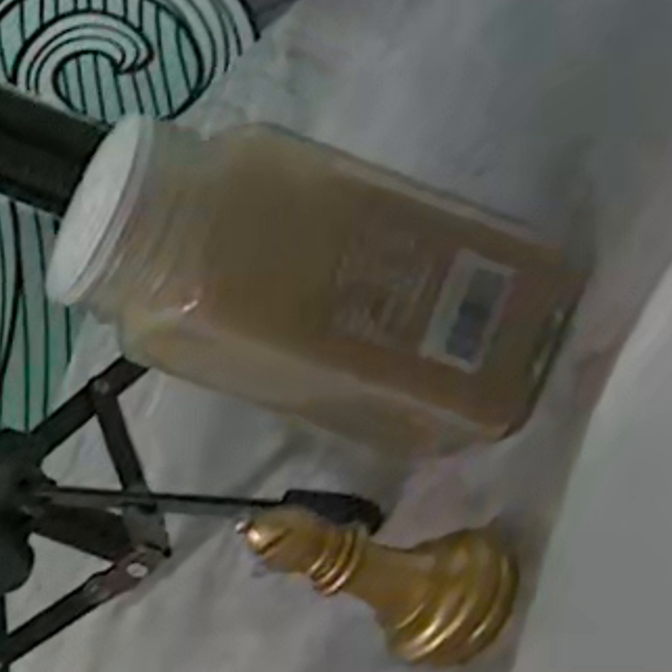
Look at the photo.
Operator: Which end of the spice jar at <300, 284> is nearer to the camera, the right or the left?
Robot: the left end
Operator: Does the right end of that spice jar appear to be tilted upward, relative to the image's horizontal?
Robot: nope
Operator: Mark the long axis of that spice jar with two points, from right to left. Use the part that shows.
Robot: <547, 384> and <74, 193>
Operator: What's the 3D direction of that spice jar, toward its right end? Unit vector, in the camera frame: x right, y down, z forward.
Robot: (0.88, 0.44, 0.20)
